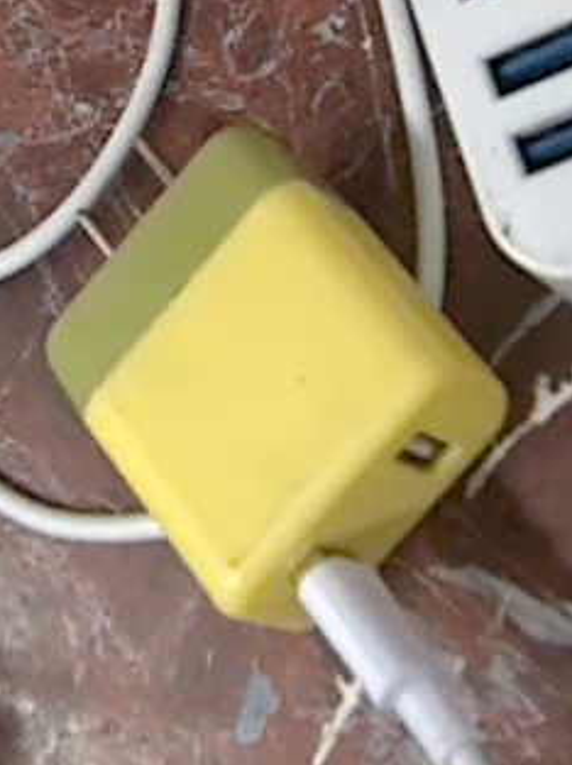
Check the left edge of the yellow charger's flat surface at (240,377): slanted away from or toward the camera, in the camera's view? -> away
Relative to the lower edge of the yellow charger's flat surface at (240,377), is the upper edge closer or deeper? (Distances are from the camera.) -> deeper
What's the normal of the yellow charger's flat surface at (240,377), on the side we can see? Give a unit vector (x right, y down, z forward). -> (-0.41, -0.13, -0.90)
